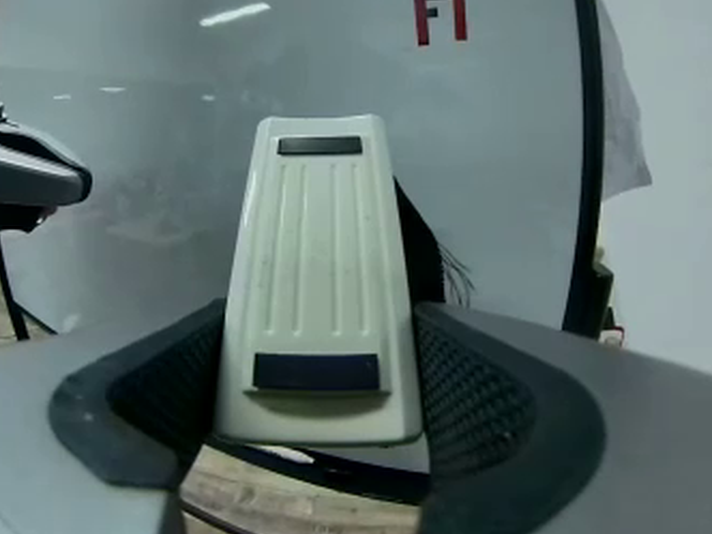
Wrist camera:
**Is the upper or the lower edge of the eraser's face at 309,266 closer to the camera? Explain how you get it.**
Normal (right, down, forward): [0.00, -0.36, -0.93]
Result: lower

